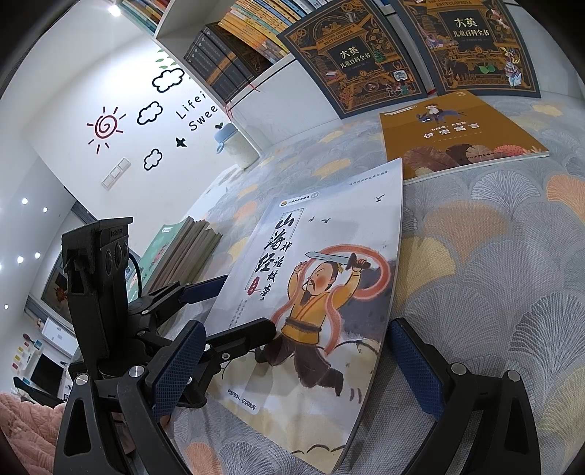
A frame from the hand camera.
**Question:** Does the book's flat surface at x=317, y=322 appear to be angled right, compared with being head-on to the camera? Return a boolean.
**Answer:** False

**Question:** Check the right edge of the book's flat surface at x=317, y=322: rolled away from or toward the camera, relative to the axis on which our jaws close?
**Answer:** Toward the camera

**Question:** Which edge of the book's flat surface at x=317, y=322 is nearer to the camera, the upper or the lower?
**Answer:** The lower edge

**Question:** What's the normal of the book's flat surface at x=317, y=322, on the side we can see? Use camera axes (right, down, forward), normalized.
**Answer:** x=-0.61, y=-0.60, z=-0.52

